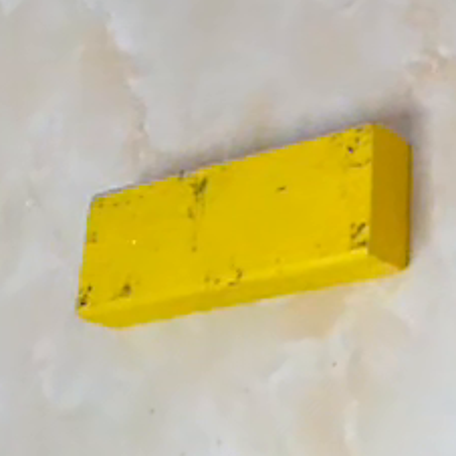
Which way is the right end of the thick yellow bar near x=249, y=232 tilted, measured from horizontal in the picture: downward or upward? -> Up.
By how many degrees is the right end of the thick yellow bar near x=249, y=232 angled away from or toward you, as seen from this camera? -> Toward by 40°.
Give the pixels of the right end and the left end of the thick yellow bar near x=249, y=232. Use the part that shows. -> x=417, y=195 and x=73, y=272
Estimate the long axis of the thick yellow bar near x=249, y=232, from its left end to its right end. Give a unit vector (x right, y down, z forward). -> [0.75, -0.15, -0.64]
